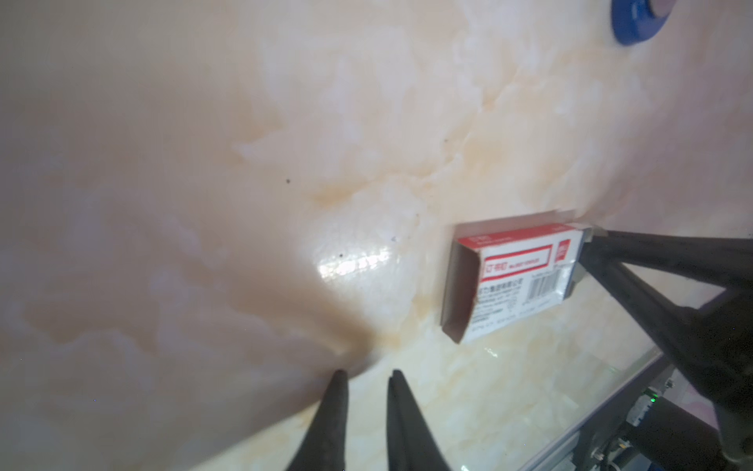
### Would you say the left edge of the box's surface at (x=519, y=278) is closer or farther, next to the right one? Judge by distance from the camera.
Closer.

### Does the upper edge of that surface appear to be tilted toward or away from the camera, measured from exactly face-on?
Toward.

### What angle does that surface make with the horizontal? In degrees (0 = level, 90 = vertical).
1 degree.

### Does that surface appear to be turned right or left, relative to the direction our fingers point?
Right.

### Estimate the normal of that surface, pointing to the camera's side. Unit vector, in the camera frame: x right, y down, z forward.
x=0.47, y=0.29, z=-0.83

